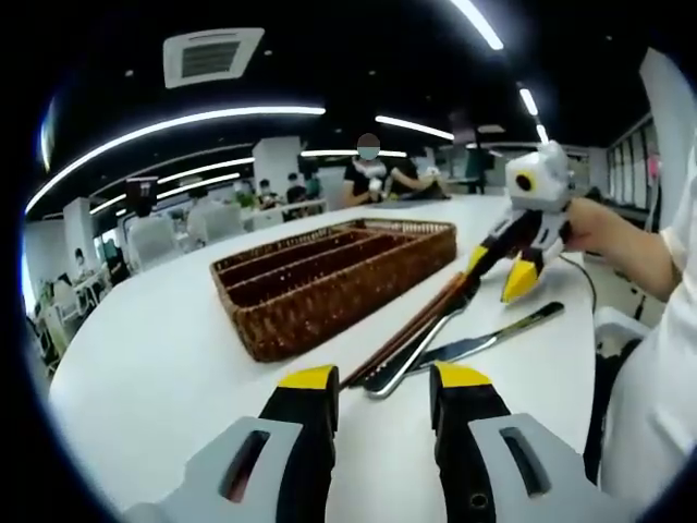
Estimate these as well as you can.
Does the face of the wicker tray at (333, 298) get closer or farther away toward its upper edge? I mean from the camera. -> closer
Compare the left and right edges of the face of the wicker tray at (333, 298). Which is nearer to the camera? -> the left edge
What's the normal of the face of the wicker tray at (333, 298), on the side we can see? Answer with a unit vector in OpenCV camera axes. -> (0.59, 0.09, -0.80)
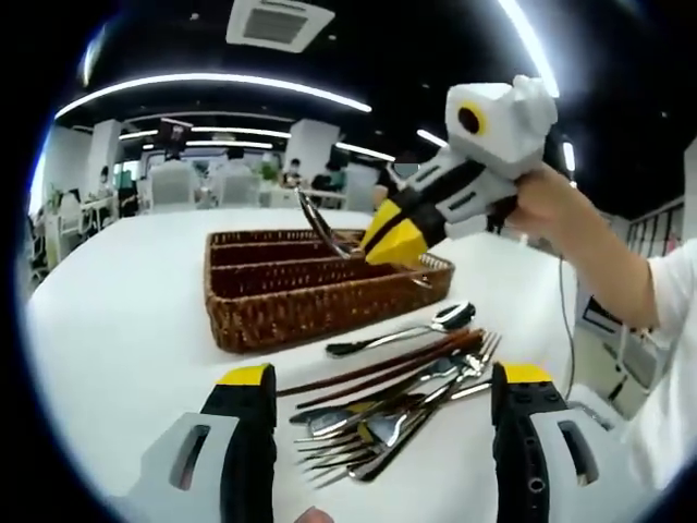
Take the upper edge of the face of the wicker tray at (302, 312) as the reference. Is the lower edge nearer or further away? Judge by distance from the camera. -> further away
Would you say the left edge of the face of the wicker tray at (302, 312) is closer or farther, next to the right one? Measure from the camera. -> closer
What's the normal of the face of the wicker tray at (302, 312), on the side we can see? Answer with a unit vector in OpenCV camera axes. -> (0.54, 0.26, -0.80)
